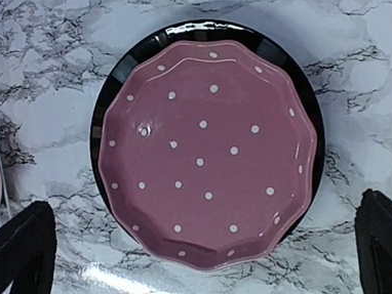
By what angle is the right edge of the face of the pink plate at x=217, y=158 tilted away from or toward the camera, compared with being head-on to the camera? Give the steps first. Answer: Normal (right, down, forward): x=-0.42, y=0.01, z=-0.91
Result: Toward by 21 degrees
